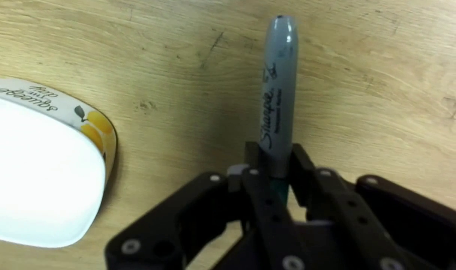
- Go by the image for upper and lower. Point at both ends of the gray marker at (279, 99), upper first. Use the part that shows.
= (283, 15) and (275, 178)
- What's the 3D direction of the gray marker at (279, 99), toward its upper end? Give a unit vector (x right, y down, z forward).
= x=0.01, y=-0.98, z=-0.22
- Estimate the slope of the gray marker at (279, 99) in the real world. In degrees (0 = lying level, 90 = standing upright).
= 15 deg
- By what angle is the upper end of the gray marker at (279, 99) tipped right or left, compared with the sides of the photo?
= Right by 3 deg
